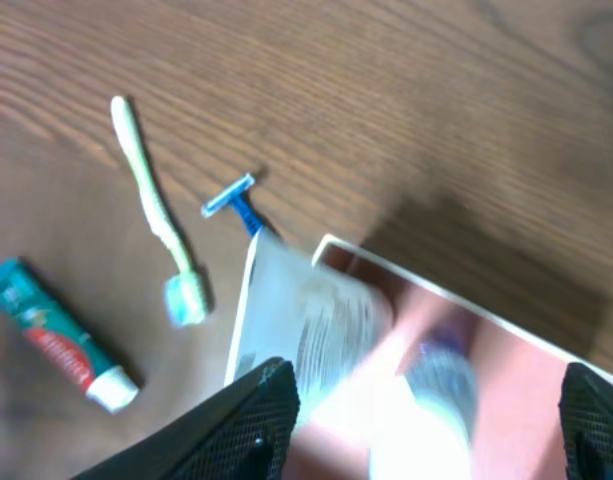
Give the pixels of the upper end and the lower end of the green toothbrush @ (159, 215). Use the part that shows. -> (112, 97) and (200, 322)
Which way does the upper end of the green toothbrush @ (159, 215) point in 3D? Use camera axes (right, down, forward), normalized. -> [-0.38, -0.89, 0.24]
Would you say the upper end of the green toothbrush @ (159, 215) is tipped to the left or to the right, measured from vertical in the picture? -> left
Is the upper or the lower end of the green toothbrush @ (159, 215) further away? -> upper
